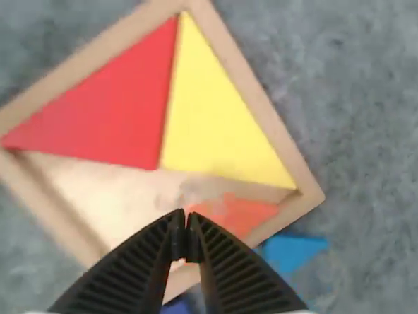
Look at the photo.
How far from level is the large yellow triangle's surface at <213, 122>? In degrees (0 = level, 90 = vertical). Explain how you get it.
Normal (right, down, forward): [0.16, 0.24, -0.96]
Up: [0.14, 0.23, -0.96]
Result: 1 degree

